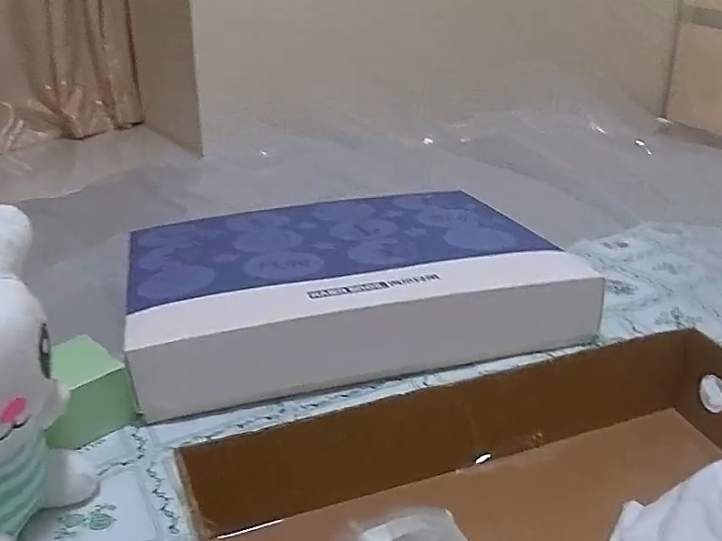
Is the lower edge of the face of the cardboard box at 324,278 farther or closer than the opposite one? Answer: closer
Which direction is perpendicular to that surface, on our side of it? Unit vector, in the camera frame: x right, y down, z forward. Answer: [-0.03, -0.93, -0.37]
